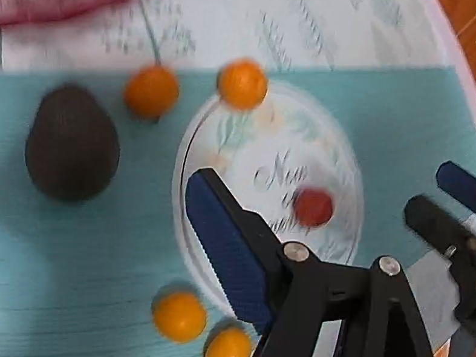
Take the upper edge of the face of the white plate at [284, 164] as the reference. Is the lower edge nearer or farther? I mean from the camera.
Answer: nearer
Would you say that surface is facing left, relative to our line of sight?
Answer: nope
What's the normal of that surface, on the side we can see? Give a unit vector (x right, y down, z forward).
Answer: [0.50, -0.25, -0.83]
